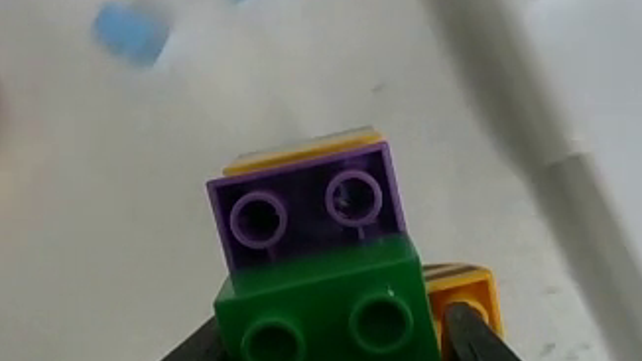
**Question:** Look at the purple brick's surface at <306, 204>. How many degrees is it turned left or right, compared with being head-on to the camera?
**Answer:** right by 1 deg

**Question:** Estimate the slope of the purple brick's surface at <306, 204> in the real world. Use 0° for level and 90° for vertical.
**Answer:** 14 deg

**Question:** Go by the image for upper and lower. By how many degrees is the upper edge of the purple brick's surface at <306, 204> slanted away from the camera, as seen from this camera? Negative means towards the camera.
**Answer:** -7

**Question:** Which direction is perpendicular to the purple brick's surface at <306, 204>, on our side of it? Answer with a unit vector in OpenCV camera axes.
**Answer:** x=0.04, y=0.09, z=-1.00

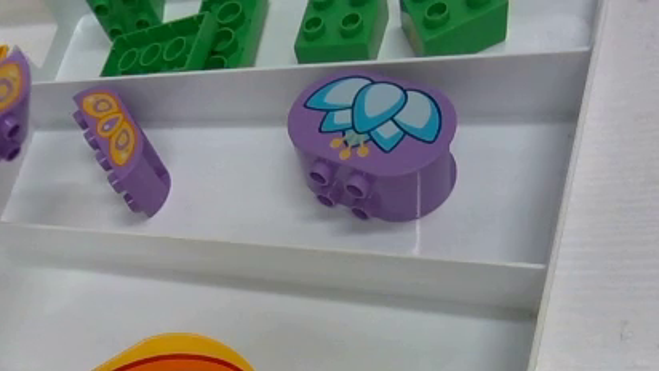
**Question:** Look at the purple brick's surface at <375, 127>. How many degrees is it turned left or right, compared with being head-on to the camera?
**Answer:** left by 11 deg

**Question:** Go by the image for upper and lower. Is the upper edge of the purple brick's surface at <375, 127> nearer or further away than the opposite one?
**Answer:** further away

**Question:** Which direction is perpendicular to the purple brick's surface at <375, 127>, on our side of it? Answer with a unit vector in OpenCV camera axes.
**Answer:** x=-0.19, y=-0.54, z=-0.82

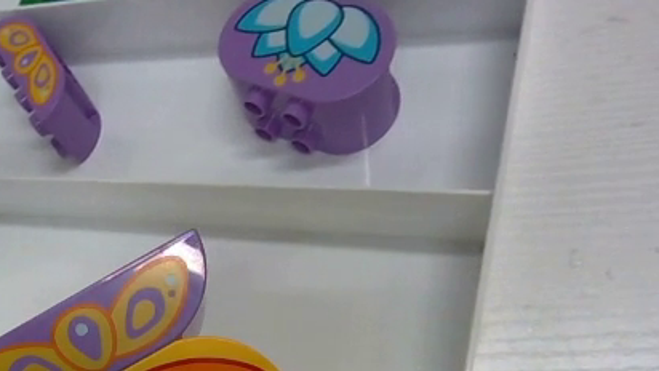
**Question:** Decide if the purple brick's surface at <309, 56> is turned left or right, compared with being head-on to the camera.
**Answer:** left

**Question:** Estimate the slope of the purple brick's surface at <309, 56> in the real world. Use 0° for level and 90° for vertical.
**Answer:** 1 deg

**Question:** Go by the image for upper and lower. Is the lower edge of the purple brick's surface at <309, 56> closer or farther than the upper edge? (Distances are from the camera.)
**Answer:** closer

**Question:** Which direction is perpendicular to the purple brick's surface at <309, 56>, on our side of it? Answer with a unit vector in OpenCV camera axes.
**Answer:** x=-0.17, y=-0.46, z=-0.87

